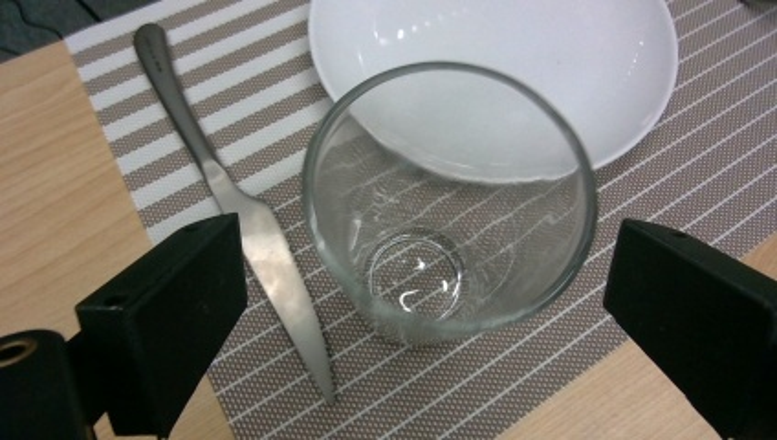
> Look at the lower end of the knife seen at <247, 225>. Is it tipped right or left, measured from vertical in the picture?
Right
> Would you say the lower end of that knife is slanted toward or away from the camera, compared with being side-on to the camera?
Toward the camera
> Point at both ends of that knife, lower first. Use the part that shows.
<344, 394> and <136, 28>
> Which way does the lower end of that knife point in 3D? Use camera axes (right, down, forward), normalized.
x=0.55, y=0.79, z=-0.26
